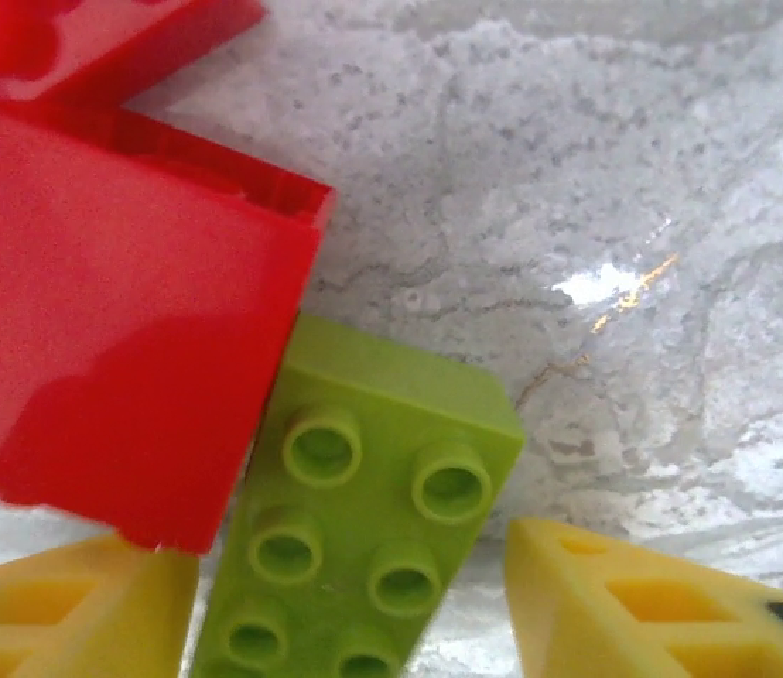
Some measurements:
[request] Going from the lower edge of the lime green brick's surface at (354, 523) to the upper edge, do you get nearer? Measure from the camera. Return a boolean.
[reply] True
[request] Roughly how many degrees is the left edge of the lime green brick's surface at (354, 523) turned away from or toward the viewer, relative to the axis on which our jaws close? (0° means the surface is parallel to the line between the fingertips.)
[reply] 0 degrees.
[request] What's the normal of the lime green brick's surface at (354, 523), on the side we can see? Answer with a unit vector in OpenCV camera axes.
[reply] x=0.06, y=0.35, z=-0.93
